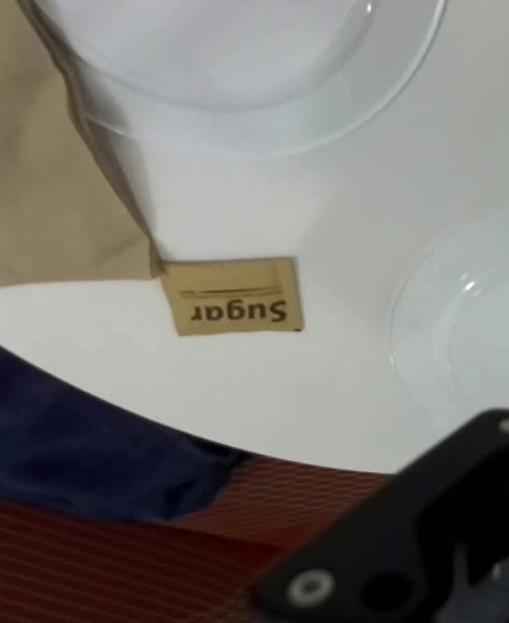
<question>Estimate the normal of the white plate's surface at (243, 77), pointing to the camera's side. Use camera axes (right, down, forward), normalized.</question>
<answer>(-0.18, 0.60, -0.78)</answer>
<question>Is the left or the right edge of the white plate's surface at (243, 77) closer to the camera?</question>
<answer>Right.</answer>
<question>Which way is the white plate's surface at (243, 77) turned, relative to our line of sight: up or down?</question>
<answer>Down.</answer>
